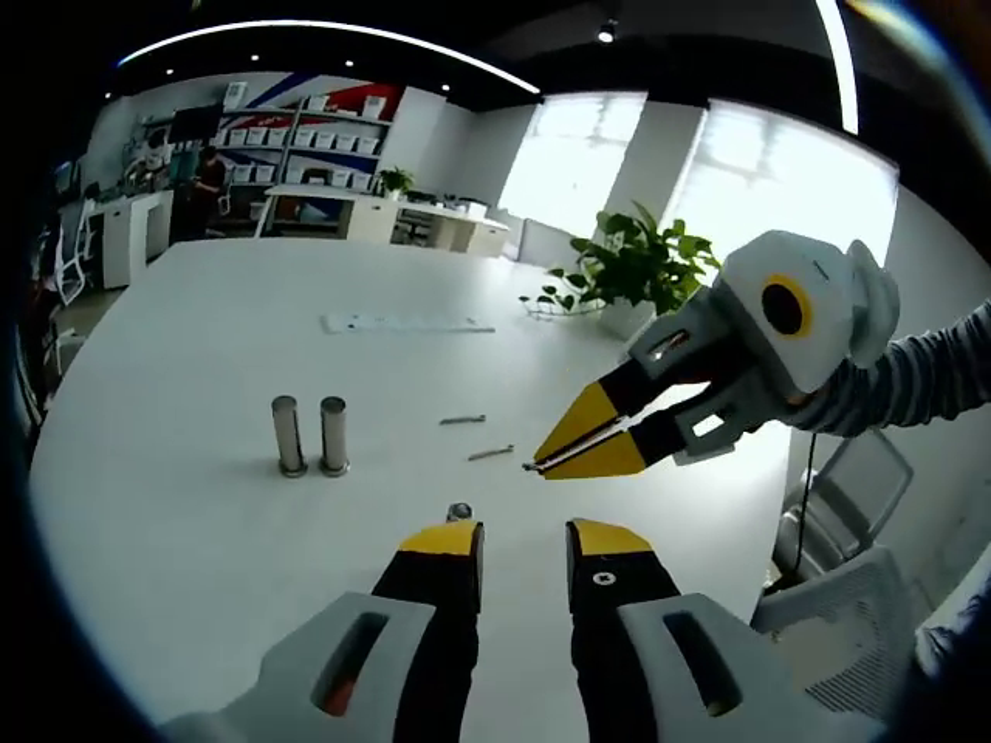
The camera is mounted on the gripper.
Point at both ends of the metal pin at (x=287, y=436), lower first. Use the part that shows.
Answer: (x=294, y=477) and (x=283, y=395)
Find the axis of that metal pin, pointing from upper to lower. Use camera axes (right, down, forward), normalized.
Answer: (-0.29, 0.85, 0.44)
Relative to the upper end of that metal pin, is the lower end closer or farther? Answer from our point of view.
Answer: farther
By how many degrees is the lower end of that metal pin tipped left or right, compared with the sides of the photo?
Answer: right by 7 deg
